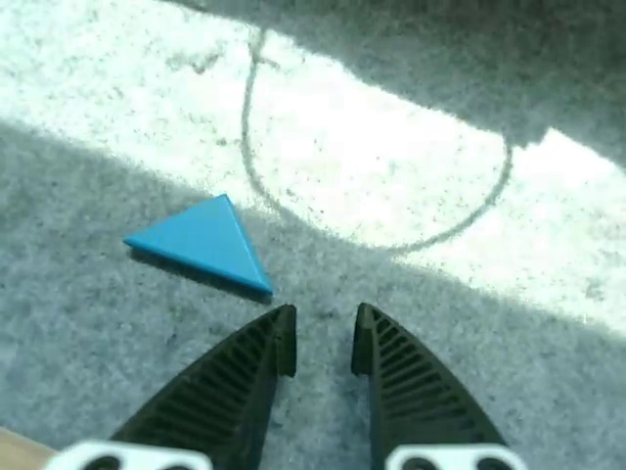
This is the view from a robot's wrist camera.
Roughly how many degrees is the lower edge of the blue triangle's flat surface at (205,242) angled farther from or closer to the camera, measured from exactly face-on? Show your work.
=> Normal (right, down, forward): (-0.03, -0.28, -0.96)
Result: Closer by 16°
